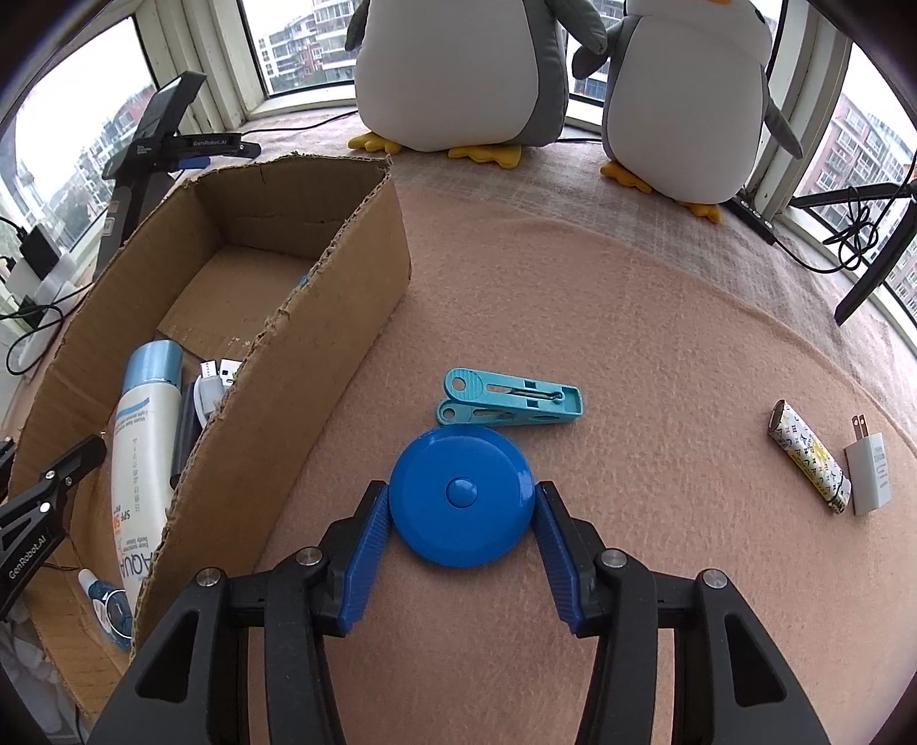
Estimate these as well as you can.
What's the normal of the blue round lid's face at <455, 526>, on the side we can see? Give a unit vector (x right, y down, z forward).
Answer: (-0.05, -0.40, -0.92)
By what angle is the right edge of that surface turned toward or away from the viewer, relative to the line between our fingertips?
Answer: toward by 3 degrees
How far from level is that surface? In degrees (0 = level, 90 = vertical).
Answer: 5 degrees
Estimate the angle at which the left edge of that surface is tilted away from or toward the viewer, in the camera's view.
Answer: away by 3 degrees
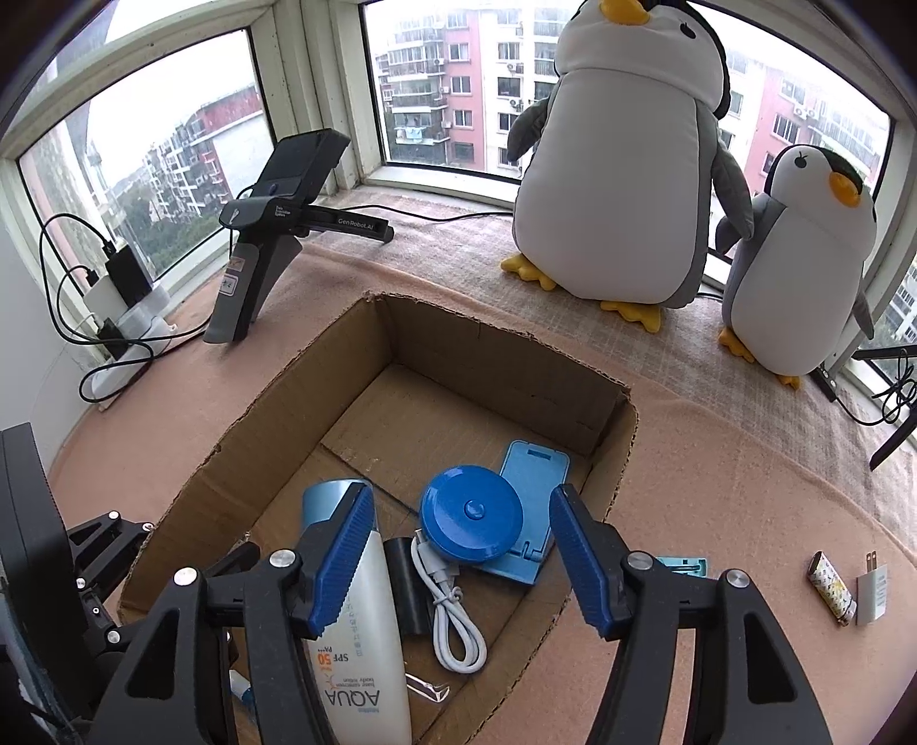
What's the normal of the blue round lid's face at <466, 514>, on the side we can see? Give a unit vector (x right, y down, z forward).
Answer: (0.03, -0.63, -0.78)
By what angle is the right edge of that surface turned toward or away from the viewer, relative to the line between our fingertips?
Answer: away by 2 degrees
